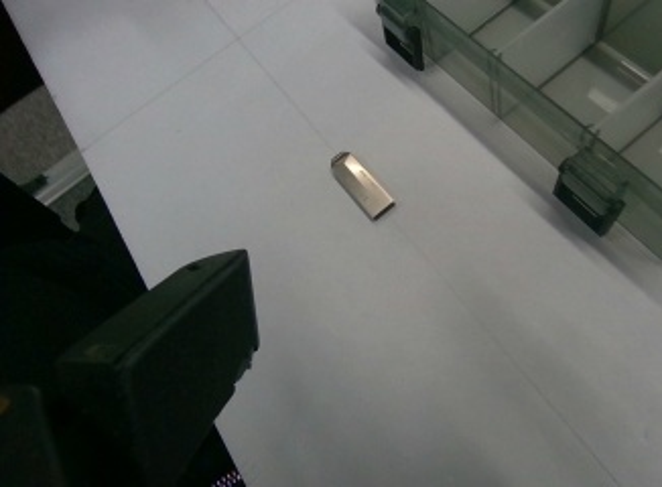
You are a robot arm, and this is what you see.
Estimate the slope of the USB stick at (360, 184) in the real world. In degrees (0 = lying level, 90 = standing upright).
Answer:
0°
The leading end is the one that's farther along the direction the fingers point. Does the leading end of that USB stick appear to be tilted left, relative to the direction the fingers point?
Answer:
Yep
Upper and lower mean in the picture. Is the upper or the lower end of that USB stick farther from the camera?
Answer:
The upper end
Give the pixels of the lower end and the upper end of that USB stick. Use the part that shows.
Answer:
(384, 213) and (335, 155)
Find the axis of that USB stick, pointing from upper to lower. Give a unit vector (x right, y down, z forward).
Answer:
x=0.52, y=0.71, z=-0.48
